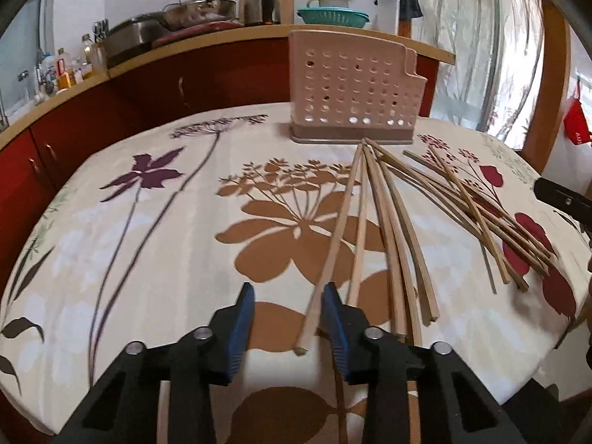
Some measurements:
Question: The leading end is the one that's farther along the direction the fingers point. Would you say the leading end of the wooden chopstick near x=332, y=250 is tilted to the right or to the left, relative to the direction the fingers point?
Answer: To the right.

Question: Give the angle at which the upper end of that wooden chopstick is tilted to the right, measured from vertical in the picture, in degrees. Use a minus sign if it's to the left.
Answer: 16

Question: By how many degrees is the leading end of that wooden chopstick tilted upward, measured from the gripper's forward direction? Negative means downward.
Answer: 31

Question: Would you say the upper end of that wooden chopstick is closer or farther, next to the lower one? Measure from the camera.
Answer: Farther.

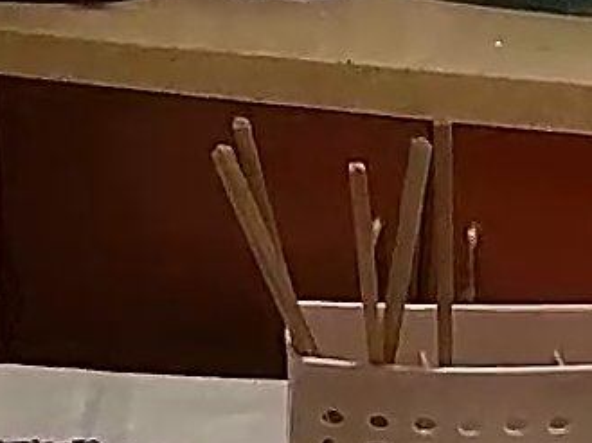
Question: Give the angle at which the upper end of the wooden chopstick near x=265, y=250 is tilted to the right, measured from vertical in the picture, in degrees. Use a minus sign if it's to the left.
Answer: -23

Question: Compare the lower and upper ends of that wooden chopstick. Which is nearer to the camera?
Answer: The upper end.

